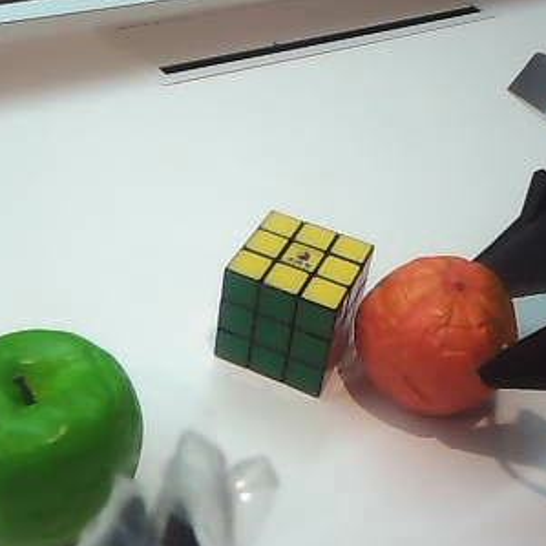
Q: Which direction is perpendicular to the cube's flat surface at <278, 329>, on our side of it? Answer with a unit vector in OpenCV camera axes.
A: [-0.39, 0.54, -0.74]
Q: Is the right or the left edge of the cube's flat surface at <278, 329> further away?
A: Left.
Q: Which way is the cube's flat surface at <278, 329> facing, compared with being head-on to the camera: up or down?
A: Down.
